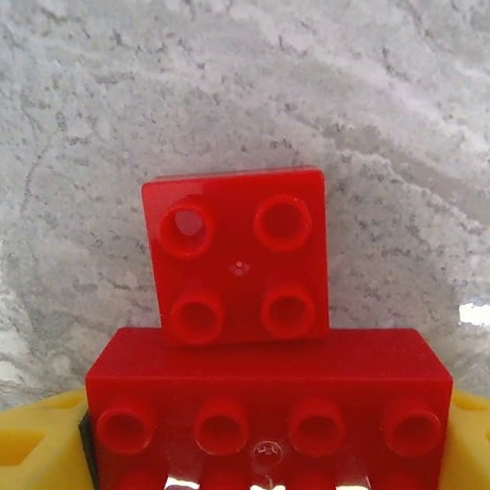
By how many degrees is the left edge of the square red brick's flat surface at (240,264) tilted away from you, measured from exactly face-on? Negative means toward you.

3

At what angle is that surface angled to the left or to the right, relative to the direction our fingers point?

0°

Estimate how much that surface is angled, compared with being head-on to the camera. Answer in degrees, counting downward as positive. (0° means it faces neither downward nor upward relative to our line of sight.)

15

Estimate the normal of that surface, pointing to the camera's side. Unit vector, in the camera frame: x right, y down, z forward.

x=-0.04, y=0.22, z=-0.97

